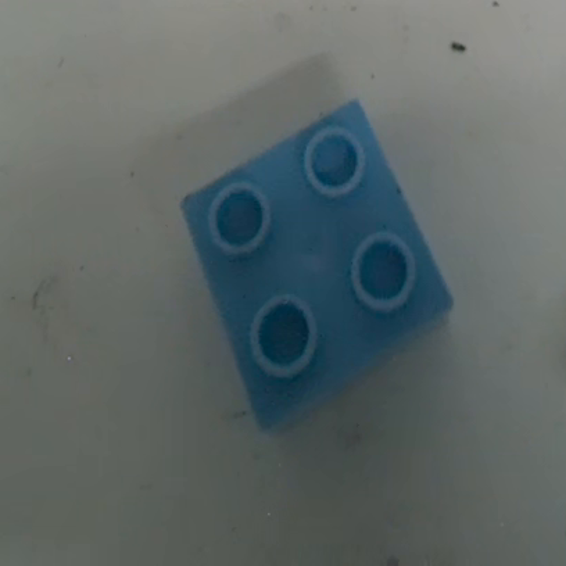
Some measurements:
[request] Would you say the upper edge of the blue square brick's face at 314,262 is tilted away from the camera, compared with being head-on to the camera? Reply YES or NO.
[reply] YES
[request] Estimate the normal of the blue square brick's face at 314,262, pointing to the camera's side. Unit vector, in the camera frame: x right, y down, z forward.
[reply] [-0.11, -0.16, -0.98]
